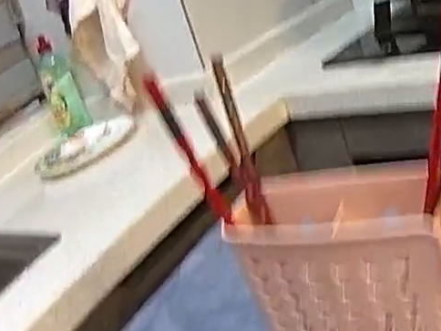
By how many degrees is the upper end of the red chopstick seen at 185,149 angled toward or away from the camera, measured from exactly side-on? toward the camera by 13°
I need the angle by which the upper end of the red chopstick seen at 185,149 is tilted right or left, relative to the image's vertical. left by 29°
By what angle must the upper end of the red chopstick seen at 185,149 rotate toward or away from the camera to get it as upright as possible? turn it toward the camera by 5°
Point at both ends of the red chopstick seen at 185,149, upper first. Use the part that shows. 145,74 and 228,223
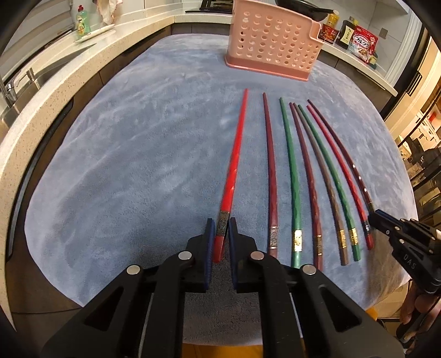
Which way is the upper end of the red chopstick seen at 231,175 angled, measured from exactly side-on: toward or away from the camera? away from the camera
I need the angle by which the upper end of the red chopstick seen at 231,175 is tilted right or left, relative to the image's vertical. right by 10°
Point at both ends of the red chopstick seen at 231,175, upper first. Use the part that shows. 246,88 and 214,262
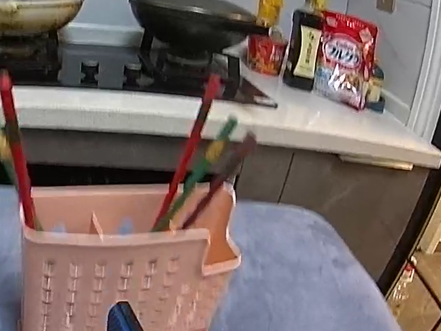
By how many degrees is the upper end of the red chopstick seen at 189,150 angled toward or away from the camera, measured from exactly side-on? toward the camera by 9°
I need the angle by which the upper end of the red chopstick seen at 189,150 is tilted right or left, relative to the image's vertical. right by 22°
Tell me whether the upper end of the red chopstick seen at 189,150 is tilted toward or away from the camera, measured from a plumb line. away from the camera
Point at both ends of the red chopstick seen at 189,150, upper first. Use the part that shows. 217,75 and 158,224
